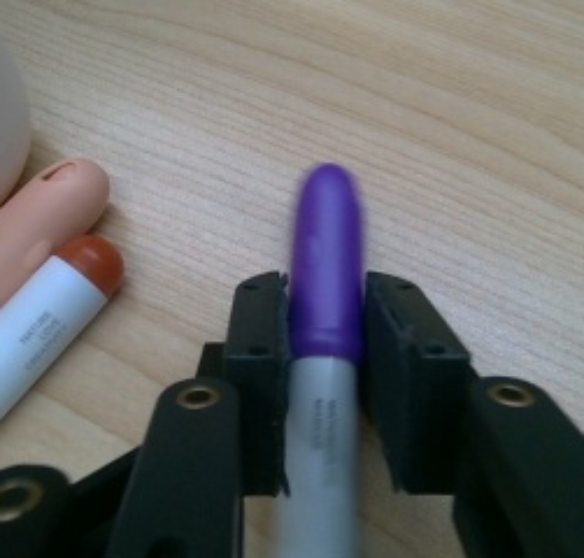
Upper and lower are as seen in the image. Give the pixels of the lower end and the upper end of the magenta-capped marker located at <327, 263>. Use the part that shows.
<323, 359> and <330, 166>
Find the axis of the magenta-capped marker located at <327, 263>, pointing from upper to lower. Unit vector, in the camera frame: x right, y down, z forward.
(-0.07, 0.89, -0.46)
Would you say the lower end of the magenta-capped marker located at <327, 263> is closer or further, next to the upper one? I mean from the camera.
closer
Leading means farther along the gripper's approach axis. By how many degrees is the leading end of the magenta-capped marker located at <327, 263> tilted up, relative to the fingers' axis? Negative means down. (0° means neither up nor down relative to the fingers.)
45
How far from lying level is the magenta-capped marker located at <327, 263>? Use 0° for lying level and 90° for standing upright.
4°
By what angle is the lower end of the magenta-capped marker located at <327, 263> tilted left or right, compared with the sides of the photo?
2° left
